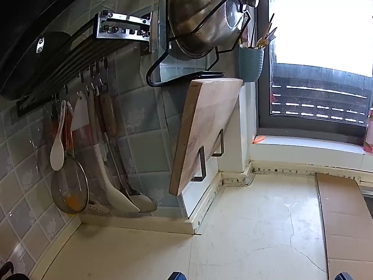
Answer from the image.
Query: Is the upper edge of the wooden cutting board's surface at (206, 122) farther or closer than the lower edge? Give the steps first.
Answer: Normal (right, down, forward): [0.88, 0.31, -0.34]
Result: closer
